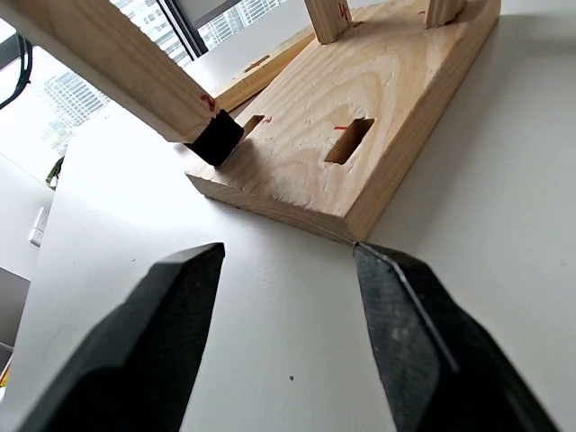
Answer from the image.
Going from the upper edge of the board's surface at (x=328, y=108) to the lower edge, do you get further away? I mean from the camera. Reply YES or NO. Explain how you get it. Normal (right, down, forward): x=-0.40, y=-0.60, z=-0.69
Result: NO
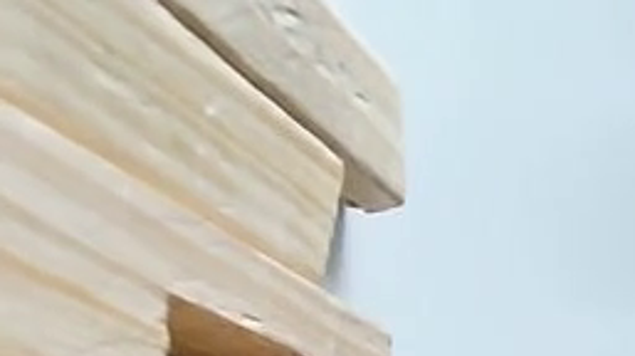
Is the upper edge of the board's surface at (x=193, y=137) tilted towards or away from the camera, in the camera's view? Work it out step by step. Normal (right, down, forward): x=0.81, y=-0.17, z=-0.56
Result: away from the camera
